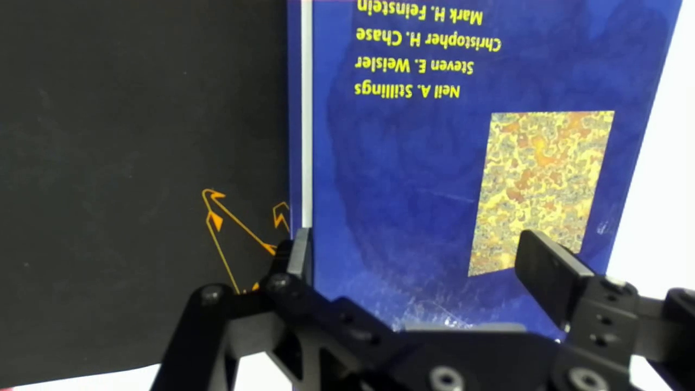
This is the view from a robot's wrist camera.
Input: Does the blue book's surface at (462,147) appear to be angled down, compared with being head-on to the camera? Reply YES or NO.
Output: YES
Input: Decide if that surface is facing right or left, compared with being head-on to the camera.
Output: right
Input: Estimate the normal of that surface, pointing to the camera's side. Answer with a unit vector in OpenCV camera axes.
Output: [0.37, 0.30, -0.88]
